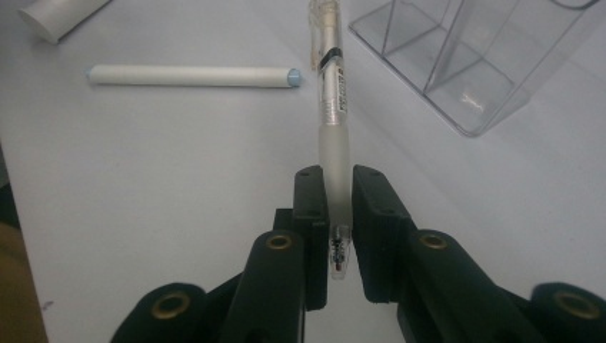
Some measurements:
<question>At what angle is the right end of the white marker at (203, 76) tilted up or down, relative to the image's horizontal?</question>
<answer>Down by 1°</answer>
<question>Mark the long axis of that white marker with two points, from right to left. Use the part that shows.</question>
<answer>(300, 78) and (88, 75)</answer>
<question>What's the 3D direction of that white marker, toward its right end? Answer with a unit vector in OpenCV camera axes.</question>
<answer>[1.00, 0.04, -0.06]</answer>
